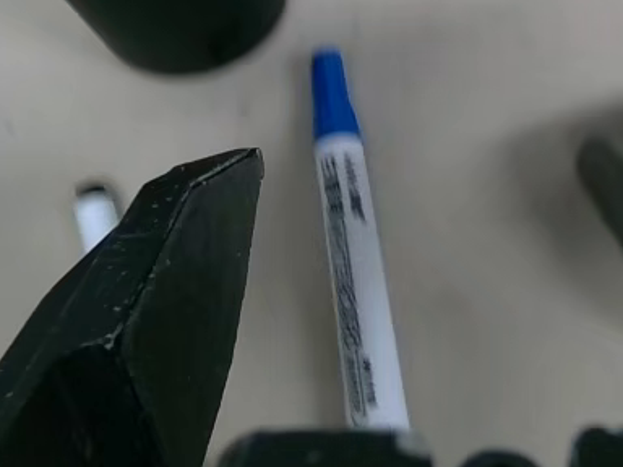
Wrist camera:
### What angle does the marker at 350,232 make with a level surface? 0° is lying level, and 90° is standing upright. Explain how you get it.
Ends: upper 325,49; lower 380,434
Axis, lower to upper (right, down, forward): [-0.13, -0.96, 0.26]
Up: [-0.14, -0.25, -0.96]
Result: 1°

